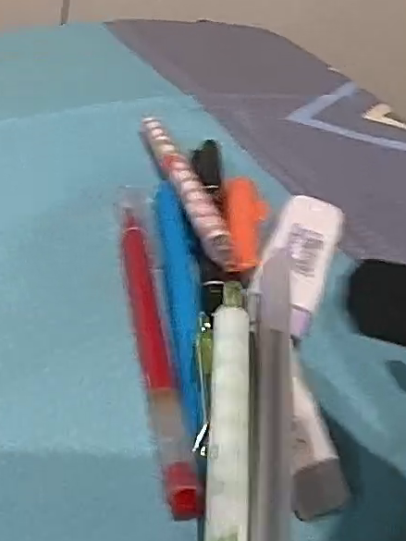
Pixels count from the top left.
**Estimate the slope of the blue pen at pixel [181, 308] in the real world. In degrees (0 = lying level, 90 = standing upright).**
2 degrees

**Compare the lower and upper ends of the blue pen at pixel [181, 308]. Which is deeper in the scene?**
Upper

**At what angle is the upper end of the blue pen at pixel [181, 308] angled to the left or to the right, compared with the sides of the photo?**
Left by 6 degrees

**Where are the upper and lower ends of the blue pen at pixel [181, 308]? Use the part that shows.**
[170, 181] and [195, 437]

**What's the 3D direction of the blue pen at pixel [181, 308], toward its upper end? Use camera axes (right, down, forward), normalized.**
[-0.09, -0.68, 0.73]

